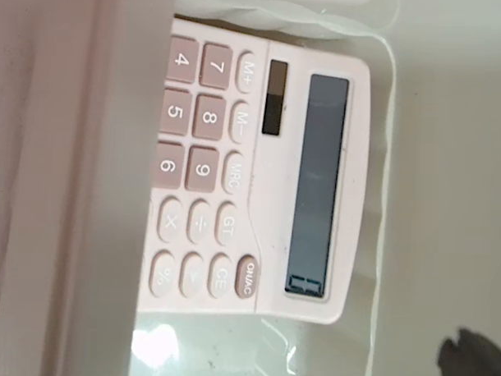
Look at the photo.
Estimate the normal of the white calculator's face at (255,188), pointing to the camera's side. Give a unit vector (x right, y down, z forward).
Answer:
[0.57, 0.21, -0.79]
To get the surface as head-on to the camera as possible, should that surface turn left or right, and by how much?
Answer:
Turn it left by 36 degrees.
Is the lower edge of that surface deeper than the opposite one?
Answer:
Yes.
